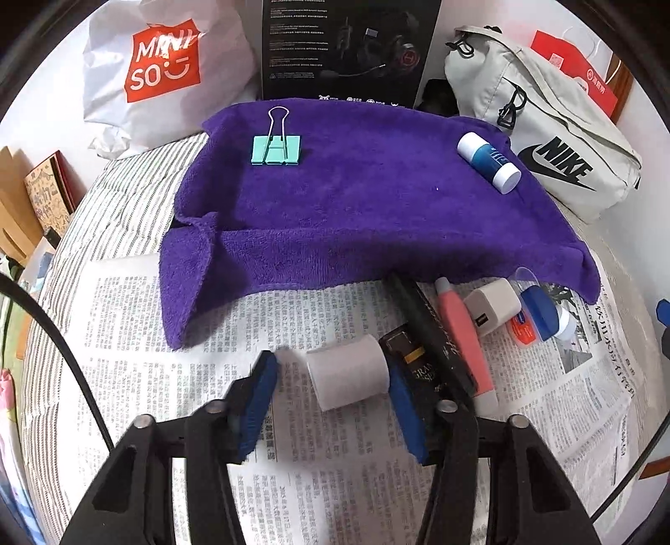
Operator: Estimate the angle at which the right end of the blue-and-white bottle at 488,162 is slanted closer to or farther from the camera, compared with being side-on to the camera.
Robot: closer to the camera by 25°
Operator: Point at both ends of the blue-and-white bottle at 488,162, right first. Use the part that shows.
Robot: 515,187 and 460,138
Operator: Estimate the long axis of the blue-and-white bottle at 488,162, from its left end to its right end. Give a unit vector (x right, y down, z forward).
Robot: [0.43, 0.78, -0.45]
